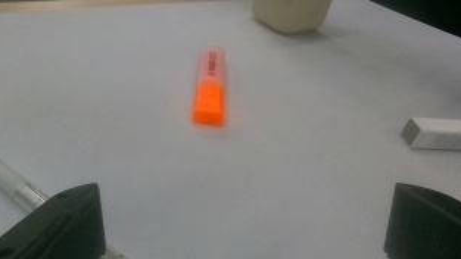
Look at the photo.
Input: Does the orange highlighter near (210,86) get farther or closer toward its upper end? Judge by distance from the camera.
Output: Farther
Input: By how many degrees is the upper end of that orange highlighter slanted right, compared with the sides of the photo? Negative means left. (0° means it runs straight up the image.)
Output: 6
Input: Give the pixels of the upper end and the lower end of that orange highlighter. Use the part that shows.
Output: (215,47) and (206,124)
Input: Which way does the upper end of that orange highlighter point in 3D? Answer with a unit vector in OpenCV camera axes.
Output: (0.01, -0.60, 0.80)
